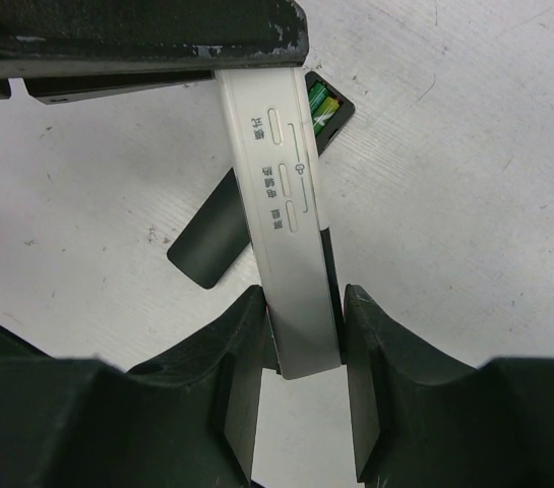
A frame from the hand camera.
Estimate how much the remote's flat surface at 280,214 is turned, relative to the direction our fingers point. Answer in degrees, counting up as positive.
33

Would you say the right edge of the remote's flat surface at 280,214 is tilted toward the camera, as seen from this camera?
No.

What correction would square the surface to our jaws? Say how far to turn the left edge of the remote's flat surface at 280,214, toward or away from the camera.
Turn it 13 degrees away from the camera.

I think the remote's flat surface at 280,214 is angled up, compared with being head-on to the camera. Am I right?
No.

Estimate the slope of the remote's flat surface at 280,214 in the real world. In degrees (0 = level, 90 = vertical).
19 degrees.

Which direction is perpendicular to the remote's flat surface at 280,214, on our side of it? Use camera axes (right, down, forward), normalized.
x=0.14, y=0.28, z=-0.95

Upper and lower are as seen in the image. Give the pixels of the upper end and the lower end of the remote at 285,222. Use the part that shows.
250,65 and 318,373

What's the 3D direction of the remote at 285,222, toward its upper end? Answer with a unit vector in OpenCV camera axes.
x=-0.22, y=-0.93, z=-0.30

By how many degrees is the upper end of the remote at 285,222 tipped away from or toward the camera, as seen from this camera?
17 degrees toward the camera.

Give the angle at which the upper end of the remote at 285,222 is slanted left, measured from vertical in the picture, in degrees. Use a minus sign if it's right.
13

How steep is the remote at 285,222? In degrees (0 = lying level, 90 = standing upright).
12 degrees.

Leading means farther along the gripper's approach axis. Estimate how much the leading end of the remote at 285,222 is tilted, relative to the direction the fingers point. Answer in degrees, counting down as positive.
-59

